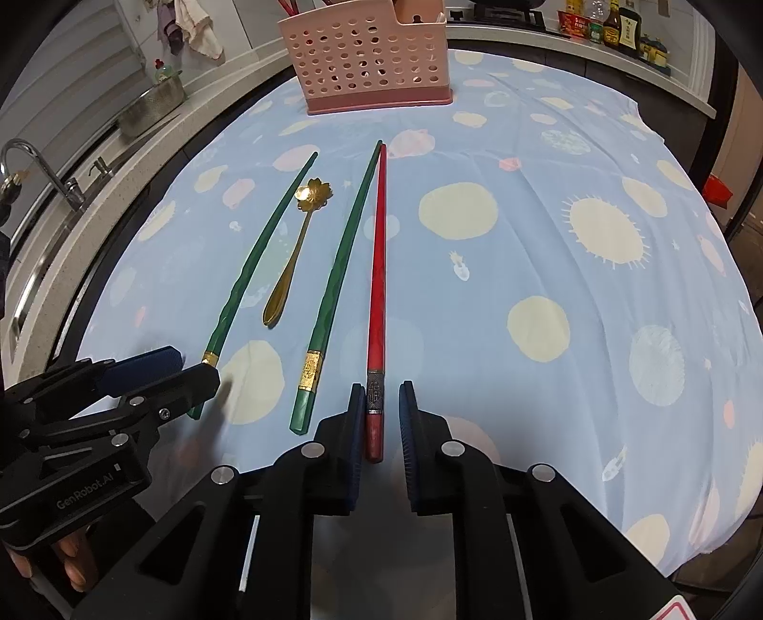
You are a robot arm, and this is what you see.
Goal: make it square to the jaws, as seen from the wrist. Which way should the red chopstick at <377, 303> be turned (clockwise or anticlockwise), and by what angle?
turn it 1 deg anticlockwise
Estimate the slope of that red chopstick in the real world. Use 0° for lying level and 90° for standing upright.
1 deg
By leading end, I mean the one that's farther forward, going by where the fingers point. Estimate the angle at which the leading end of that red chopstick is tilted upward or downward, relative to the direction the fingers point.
46 deg upward
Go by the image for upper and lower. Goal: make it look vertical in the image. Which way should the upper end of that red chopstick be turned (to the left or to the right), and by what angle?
turn it 2 deg to the left
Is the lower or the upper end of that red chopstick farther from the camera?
the upper end
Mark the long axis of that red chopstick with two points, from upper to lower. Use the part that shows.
<383, 144> and <373, 462>
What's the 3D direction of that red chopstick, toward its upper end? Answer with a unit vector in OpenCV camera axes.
(0.02, -0.86, 0.51)
